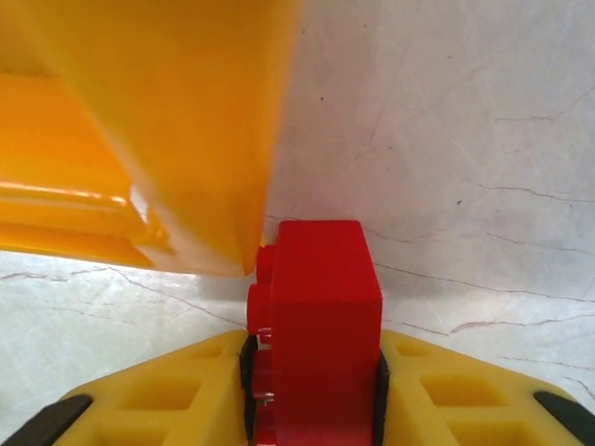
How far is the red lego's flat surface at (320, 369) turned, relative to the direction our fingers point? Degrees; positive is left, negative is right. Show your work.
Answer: Normal (right, down, forward): [0.01, 0.41, -0.91]
Fingers: [0.02, -0.50, 0.87]
Result: -2
